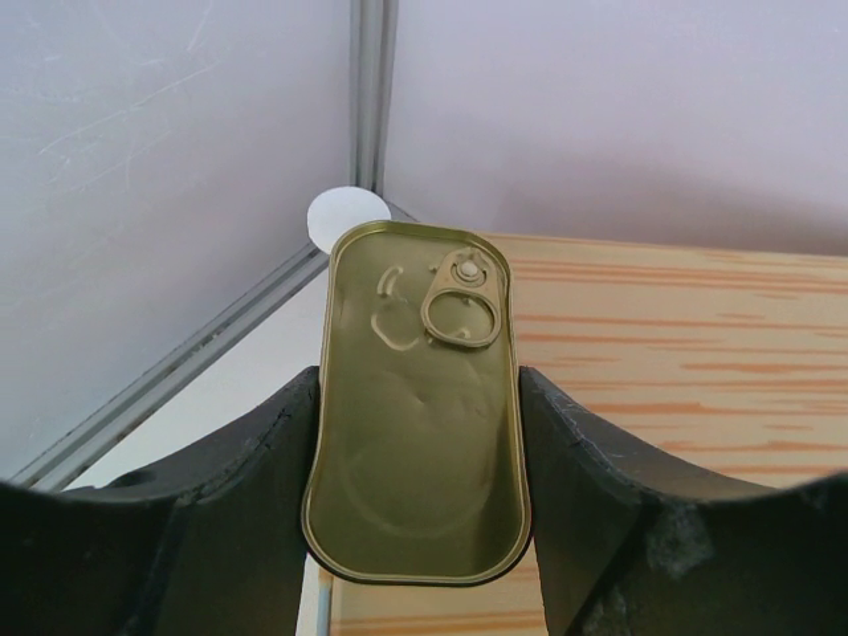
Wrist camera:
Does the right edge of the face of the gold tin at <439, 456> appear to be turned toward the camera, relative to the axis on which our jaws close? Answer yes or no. no
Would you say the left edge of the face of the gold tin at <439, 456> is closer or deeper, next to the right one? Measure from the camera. closer
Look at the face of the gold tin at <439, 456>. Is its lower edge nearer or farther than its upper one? nearer
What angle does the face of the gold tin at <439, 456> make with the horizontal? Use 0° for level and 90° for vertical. 3 deg
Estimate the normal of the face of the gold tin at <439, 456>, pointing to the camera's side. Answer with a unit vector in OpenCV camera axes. (0.18, -0.46, -0.87)
